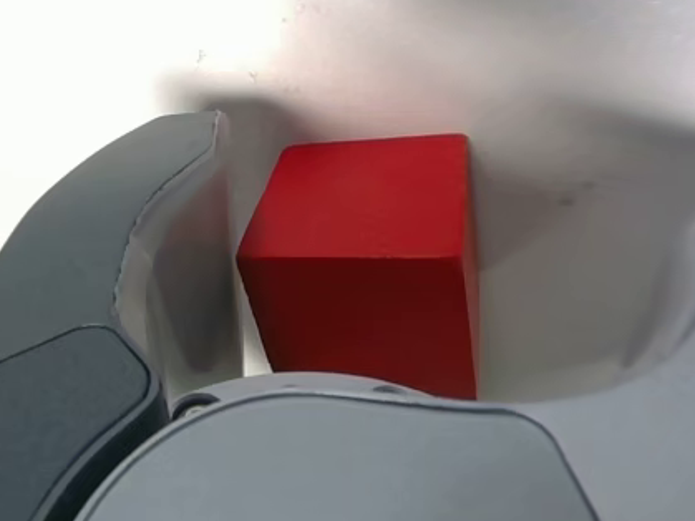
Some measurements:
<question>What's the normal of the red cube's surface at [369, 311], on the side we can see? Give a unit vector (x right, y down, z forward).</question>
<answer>(-0.12, 0.65, -0.75)</answer>
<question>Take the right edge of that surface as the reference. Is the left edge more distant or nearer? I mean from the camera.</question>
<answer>More distant</answer>
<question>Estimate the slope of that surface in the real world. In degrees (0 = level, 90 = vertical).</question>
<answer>2 degrees</answer>
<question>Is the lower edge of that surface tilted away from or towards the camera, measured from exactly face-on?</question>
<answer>Away</answer>
